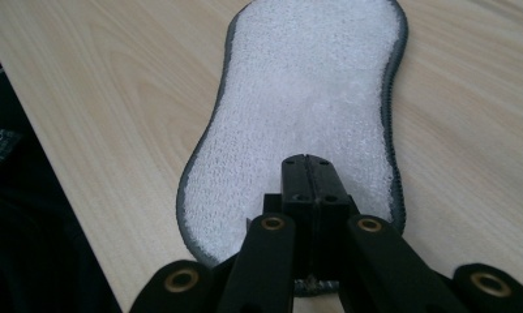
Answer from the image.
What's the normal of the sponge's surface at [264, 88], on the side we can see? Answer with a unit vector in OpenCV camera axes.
x=-0.21, y=-0.38, z=-0.90
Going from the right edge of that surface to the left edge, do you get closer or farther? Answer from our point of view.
farther
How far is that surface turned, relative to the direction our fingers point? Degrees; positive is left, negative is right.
13
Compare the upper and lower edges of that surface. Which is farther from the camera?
upper
